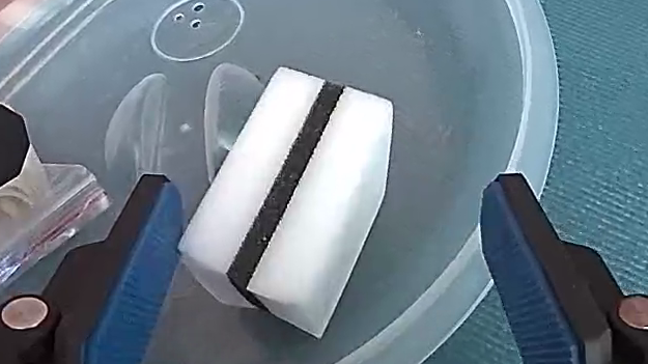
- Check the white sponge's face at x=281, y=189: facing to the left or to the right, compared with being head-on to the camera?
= to the left
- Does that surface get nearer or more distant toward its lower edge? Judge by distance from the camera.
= nearer
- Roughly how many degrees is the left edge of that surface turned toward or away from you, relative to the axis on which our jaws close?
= away from me by 6 degrees
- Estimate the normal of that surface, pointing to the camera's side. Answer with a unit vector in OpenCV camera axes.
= x=-0.11, y=-0.45, z=-0.89
